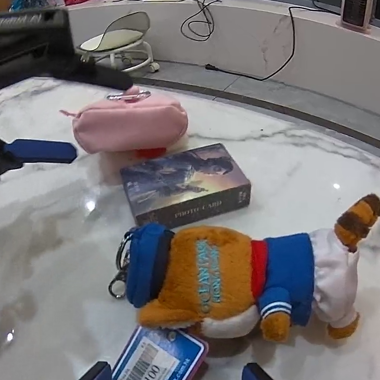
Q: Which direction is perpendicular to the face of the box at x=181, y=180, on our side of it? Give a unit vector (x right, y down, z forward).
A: (-0.06, -0.72, -0.69)
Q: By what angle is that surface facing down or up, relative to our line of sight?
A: Up by 48 degrees.
